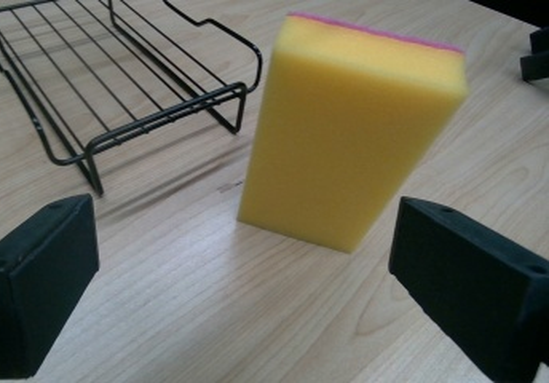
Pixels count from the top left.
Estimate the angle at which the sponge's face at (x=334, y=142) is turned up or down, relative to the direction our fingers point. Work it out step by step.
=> Normal (right, down, forward): [-0.17, 0.73, -0.66]
Fingers: [-0.17, -0.30, 0.94]
Result: Down by 32 degrees.
